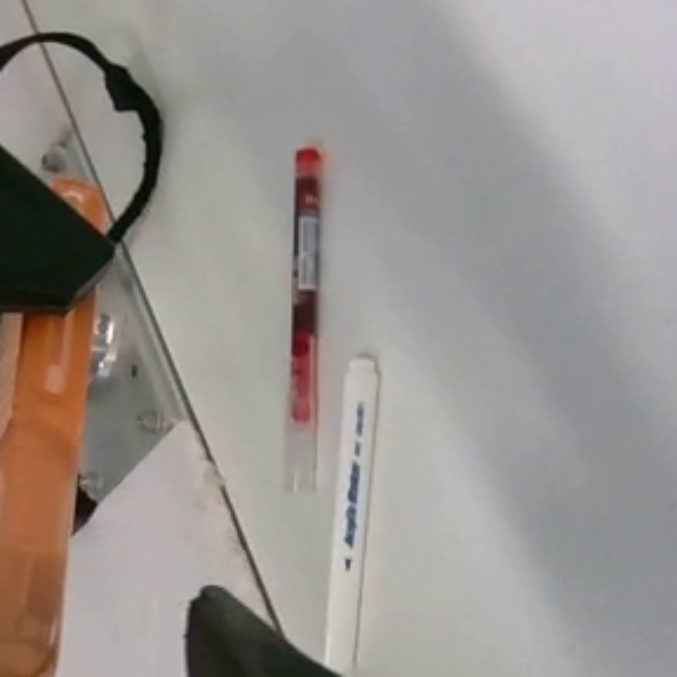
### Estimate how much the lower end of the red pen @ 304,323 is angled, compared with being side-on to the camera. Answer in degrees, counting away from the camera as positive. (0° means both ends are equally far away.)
-6

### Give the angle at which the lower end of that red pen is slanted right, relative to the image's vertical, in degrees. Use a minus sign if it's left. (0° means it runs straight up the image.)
-1

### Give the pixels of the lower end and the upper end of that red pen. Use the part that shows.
300,490 and 307,147

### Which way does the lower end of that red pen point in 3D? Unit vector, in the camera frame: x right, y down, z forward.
[0.00, 1.00, -0.08]

